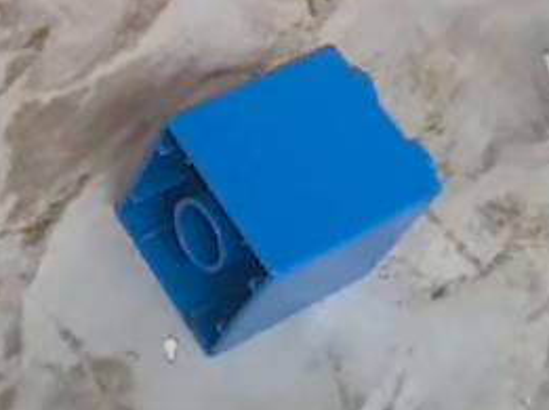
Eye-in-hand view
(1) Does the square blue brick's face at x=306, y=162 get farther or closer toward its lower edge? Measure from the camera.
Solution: closer
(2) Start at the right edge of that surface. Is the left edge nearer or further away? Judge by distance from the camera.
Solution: nearer
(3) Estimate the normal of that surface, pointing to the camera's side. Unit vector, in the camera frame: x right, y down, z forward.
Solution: x=0.37, y=-0.48, z=-0.80
